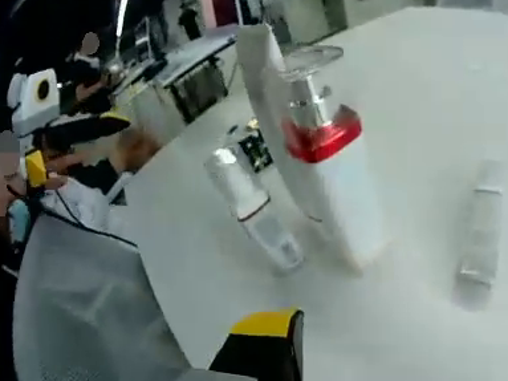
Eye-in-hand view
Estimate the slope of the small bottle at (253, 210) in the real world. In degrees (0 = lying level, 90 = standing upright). 84 deg
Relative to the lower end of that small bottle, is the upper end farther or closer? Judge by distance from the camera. Closer
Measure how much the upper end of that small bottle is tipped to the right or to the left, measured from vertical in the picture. 35 deg left
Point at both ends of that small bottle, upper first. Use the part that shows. (214, 151) and (296, 266)
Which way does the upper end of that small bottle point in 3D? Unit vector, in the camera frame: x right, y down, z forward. (-0.49, -0.72, -0.49)
